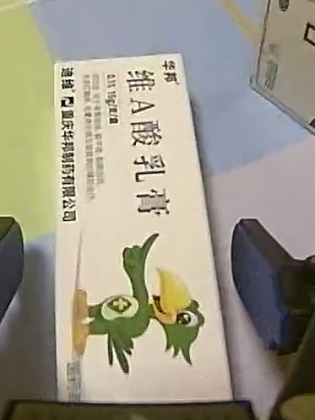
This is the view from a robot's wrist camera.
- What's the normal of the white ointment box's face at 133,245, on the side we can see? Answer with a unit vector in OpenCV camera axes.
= (0.00, -0.46, -0.89)
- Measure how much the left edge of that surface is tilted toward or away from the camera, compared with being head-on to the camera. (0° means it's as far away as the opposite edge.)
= Away from the camera by 2°
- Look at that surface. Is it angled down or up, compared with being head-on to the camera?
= Up
